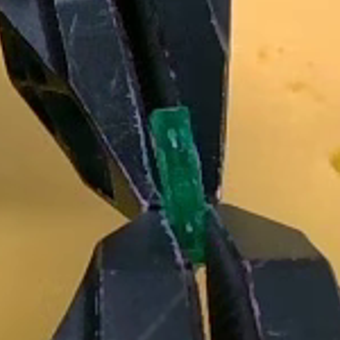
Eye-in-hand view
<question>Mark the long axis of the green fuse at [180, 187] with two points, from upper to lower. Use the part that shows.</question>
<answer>[164, 108] and [196, 266]</answer>
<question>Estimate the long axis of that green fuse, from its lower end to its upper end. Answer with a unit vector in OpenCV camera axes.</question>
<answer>x=-0.16, y=-0.84, z=0.52</answer>
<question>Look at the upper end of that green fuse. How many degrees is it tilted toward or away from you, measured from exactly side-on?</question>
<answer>away by 30°</answer>
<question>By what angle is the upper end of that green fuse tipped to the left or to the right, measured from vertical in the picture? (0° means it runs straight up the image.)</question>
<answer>left by 11°</answer>
